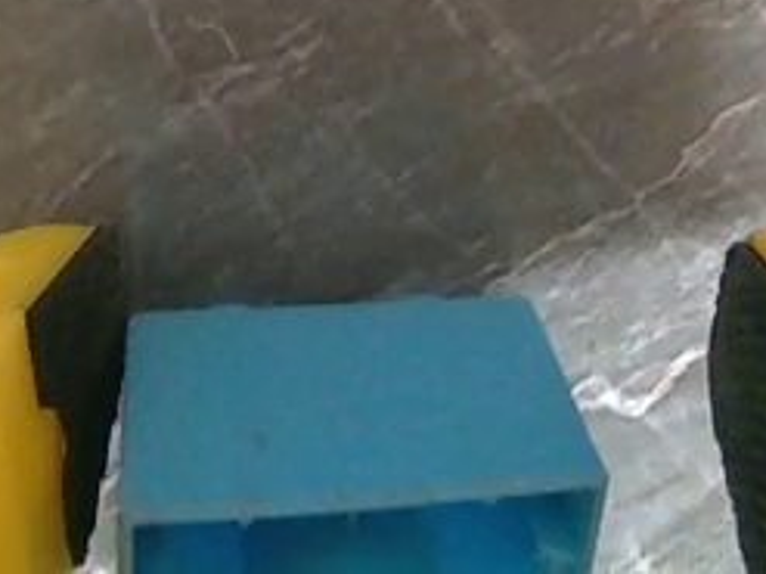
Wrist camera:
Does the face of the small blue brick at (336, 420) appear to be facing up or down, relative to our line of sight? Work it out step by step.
Normal (right, down, forward): (0.10, -0.82, -0.57)
Result: up
